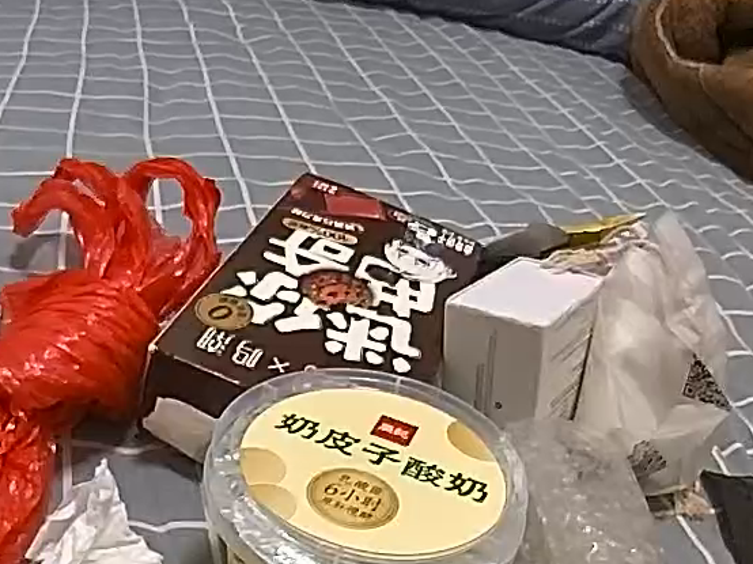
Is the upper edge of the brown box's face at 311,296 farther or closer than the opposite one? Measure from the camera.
Farther.
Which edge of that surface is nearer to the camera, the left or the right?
The left edge.
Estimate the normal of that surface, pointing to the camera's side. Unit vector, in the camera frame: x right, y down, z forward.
x=0.24, y=-0.79, z=-0.56
